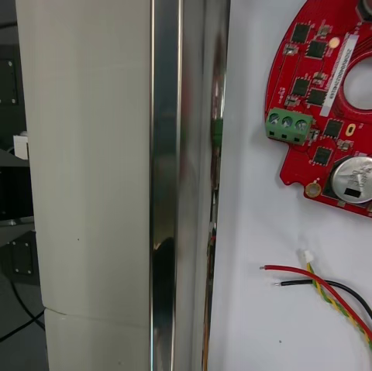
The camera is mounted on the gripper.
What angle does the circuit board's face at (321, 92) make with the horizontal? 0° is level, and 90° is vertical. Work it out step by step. Normal (right, down, forward): (-0.35, 0.01, -0.94)
Up: (-0.22, 0.07, -0.97)
Result: 8°
